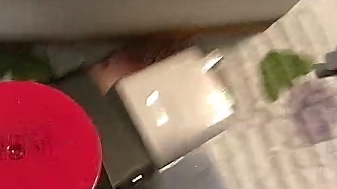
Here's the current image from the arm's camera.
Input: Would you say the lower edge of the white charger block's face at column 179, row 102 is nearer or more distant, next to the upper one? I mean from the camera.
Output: nearer
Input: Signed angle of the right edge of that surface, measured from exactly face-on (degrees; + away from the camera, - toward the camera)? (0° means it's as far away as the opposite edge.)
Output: 25
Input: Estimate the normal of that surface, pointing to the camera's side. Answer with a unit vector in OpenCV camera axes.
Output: [0.36, -0.39, -0.84]
